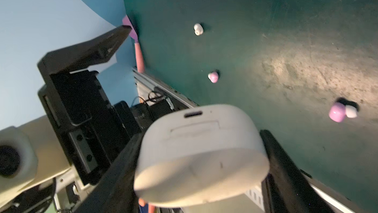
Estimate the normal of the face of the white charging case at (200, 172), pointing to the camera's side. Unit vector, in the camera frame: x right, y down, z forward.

[0.07, 0.67, -0.73]

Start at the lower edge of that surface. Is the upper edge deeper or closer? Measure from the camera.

Closer.

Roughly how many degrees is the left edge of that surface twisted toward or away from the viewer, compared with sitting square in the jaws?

Toward the viewer by 5°.

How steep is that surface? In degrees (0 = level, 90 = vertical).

55°.

